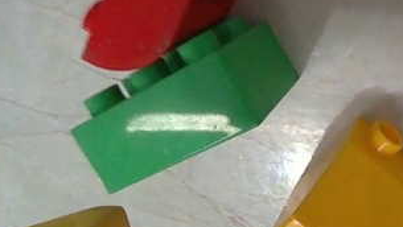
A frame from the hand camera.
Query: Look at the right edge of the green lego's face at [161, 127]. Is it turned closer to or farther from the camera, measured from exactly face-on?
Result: closer
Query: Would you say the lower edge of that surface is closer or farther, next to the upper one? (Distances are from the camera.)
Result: farther
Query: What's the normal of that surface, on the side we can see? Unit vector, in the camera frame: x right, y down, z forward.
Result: [-0.45, 0.37, -0.81]
